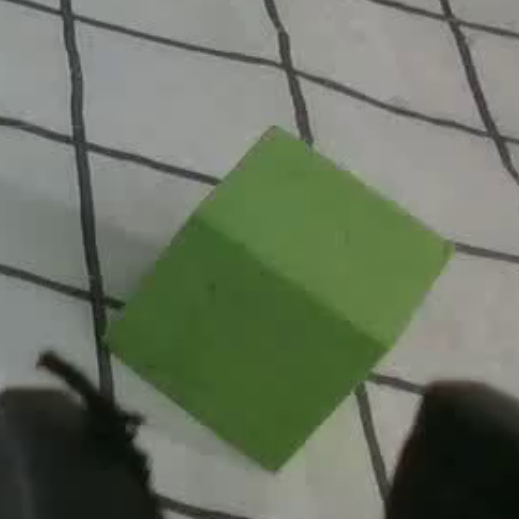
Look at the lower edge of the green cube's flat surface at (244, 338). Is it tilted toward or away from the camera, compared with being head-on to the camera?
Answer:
away from the camera
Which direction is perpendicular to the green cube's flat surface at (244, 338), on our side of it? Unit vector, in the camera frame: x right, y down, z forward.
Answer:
(-0.30, 0.43, -0.85)
